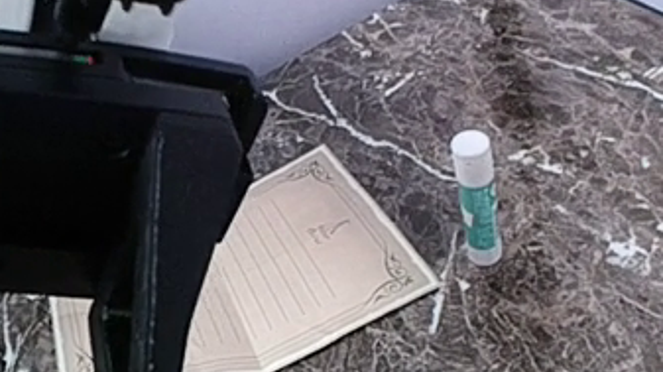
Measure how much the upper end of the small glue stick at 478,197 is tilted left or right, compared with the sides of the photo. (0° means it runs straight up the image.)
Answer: 8 degrees left
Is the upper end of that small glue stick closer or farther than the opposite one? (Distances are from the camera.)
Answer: Closer
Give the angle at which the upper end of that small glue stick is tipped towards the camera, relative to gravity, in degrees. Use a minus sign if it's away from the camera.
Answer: -2
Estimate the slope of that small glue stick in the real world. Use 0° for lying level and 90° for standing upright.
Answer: 88 degrees
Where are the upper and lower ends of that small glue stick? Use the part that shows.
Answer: 467,130 and 486,265
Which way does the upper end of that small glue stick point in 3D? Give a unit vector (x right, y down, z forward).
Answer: (-0.25, -0.77, -0.59)
